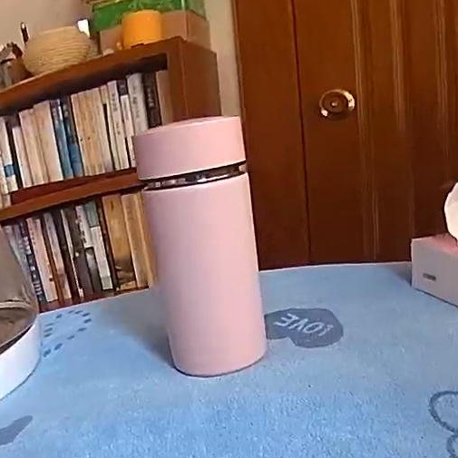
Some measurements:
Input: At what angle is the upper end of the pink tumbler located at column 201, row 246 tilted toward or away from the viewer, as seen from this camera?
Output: 14 degrees toward
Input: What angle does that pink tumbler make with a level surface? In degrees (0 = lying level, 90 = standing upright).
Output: 88 degrees
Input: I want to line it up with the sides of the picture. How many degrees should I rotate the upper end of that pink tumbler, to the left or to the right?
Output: turn it 9 degrees right
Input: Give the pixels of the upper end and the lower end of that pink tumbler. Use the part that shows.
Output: column 182, row 120 and column 223, row 373
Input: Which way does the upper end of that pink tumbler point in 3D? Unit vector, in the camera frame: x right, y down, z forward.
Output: [-0.14, -0.97, -0.21]
